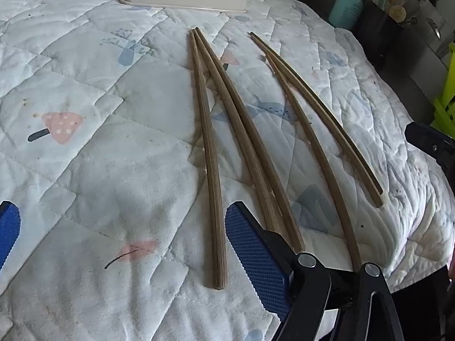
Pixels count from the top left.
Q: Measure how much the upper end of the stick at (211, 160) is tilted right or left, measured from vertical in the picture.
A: 7 degrees left
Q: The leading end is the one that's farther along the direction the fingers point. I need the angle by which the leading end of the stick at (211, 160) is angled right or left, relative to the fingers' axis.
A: 6 degrees right
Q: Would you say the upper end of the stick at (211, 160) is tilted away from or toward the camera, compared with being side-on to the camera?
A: away
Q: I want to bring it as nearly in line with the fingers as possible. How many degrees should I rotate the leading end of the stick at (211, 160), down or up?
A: turn it 36 degrees down
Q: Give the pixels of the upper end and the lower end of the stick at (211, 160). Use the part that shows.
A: (189, 32) and (219, 289)
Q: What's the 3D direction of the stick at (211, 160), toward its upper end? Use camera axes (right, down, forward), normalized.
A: (-0.14, -0.86, 0.49)
